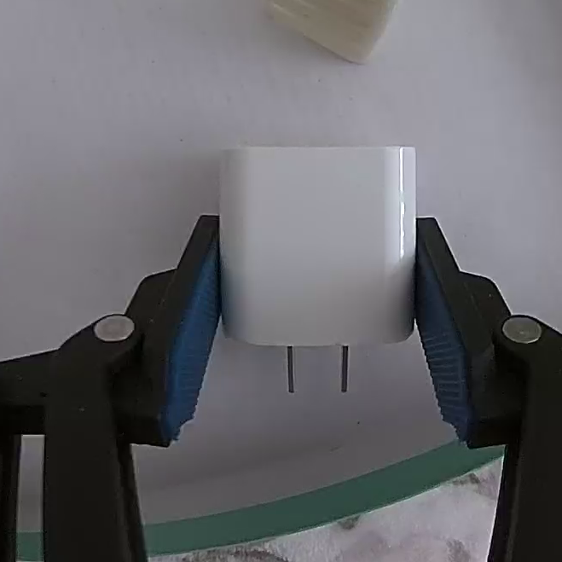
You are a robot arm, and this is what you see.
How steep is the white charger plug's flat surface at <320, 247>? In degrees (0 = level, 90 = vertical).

1 degree.

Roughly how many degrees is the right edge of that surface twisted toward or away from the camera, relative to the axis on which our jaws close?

1 degree toward the camera.

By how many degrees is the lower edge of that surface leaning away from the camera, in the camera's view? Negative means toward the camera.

7

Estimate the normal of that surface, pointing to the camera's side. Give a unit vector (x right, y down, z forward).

[-0.08, 0.18, -0.98]

